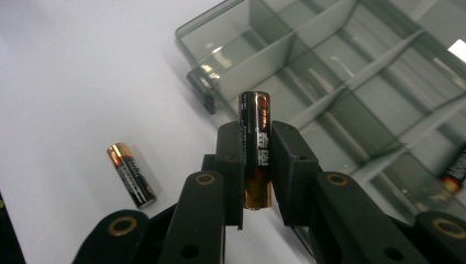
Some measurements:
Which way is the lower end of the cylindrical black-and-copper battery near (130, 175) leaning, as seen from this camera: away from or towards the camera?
towards the camera
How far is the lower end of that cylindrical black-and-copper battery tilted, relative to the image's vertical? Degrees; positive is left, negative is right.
-29
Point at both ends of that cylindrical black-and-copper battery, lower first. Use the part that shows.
(147, 205) and (114, 144)
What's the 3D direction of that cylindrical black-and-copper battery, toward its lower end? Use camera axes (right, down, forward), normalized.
[0.56, 0.79, -0.24]
